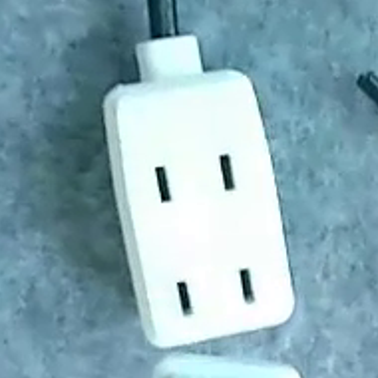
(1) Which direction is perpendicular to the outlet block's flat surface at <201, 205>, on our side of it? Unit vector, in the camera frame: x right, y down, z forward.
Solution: [0.06, 0.03, -1.00]
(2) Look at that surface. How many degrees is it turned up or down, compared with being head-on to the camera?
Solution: Down by 3°.
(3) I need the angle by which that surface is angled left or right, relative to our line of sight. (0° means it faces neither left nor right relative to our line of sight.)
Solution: Right by 4°.
